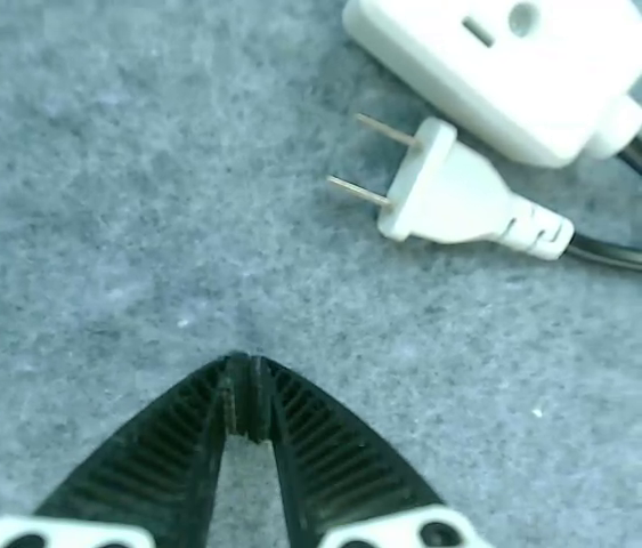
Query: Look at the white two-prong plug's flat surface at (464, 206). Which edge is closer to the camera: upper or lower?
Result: upper
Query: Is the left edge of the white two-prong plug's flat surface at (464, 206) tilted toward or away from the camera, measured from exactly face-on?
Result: toward
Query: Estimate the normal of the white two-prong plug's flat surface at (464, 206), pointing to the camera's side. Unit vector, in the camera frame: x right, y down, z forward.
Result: [0.25, 0.34, -0.91]
